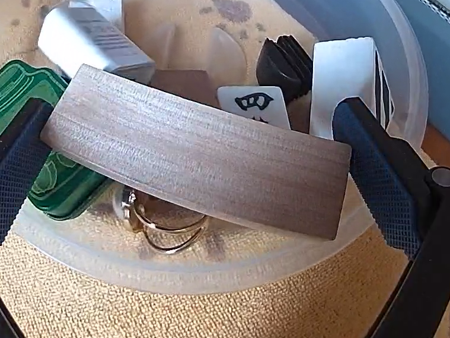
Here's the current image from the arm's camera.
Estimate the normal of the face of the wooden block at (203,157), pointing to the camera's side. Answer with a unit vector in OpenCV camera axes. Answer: (0.07, -0.24, -0.97)
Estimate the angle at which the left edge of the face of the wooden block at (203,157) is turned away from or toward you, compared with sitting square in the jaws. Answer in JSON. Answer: {"direction": "none", "degrees": 0}
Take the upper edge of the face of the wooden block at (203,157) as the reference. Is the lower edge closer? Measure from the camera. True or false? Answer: True
